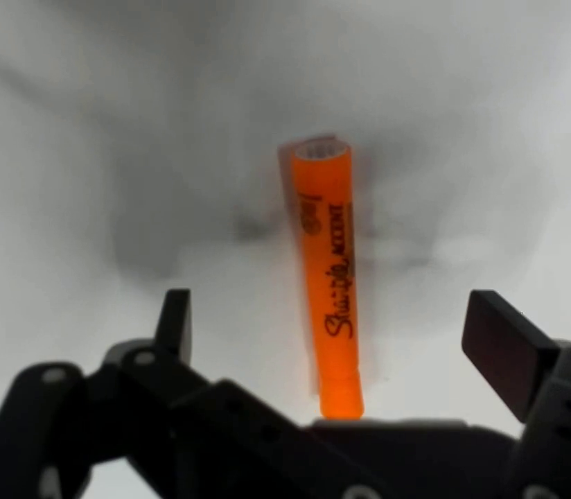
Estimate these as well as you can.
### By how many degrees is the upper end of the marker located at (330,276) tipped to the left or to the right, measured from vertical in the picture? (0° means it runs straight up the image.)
5° to the left

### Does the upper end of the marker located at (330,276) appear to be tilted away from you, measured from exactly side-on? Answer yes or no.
no

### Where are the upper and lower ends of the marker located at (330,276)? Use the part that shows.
(318,138) and (343,418)

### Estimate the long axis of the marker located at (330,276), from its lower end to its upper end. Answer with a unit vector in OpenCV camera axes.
x=-0.12, y=-0.84, z=-0.53

